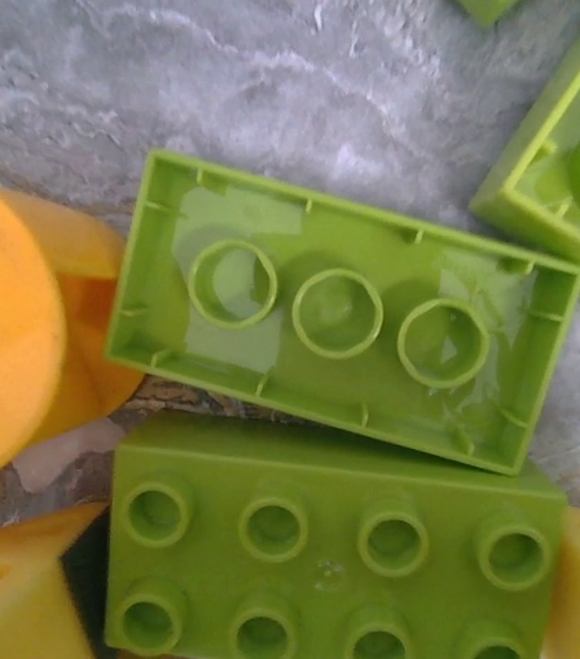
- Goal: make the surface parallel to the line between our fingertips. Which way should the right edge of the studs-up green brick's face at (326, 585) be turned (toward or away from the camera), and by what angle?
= 0°
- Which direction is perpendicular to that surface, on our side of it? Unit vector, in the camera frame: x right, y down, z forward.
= x=-0.06, y=0.06, z=-1.00
